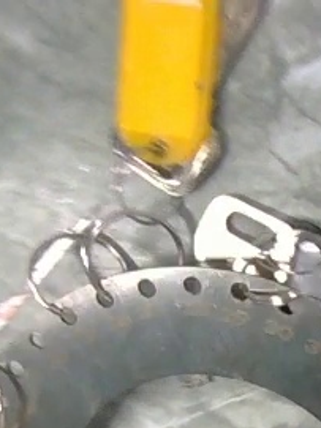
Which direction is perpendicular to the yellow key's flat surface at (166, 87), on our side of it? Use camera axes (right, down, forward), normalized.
[-0.37, 0.05, -0.93]
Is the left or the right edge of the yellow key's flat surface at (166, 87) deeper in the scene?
left
